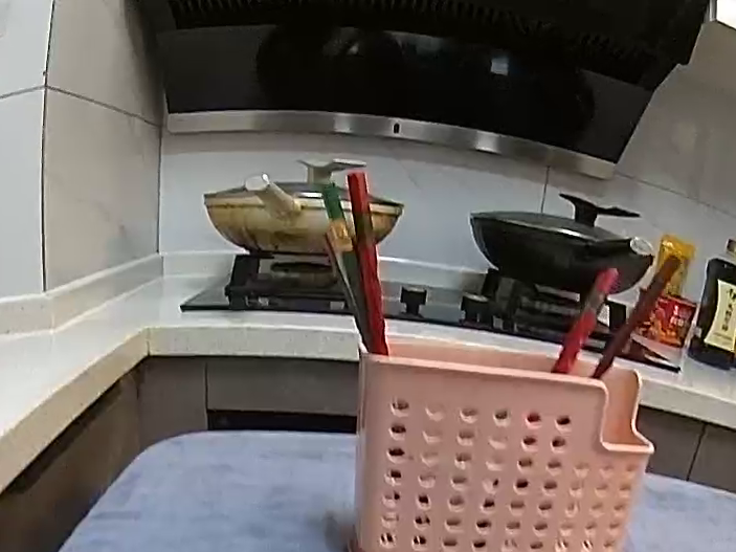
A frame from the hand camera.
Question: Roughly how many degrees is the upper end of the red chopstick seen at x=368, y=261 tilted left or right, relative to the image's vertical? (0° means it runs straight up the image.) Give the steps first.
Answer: Ends: upper x=355, y=169; lower x=380, y=355
Result: Left by 8 degrees.

